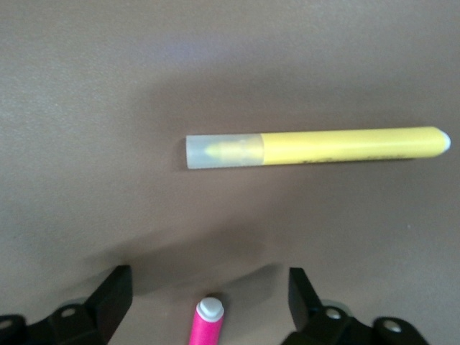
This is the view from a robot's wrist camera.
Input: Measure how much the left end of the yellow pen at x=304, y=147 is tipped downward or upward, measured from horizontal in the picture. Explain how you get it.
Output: Ends: left x=186, y=154; right x=450, y=140
Result: Down by 3 degrees
